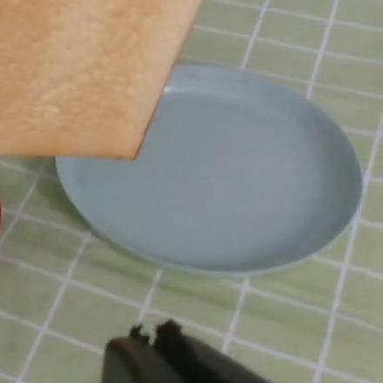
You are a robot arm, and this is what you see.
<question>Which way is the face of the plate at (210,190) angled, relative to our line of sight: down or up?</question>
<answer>Up</answer>
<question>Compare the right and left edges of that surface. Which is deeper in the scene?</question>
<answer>The right edge</answer>
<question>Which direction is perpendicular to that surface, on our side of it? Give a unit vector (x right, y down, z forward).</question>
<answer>[0.16, -0.65, -0.74]</answer>
